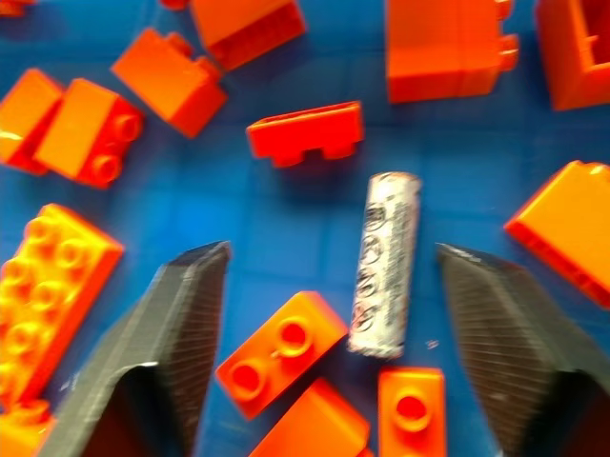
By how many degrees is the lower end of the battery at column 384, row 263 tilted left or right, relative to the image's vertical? 6° left.
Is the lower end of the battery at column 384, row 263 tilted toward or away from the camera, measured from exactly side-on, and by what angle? 2° toward.
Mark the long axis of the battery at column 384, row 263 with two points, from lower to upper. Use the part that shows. column 374, row 357 and column 394, row 172
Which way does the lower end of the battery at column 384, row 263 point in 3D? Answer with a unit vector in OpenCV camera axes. x=-0.13, y=0.99, z=-0.10
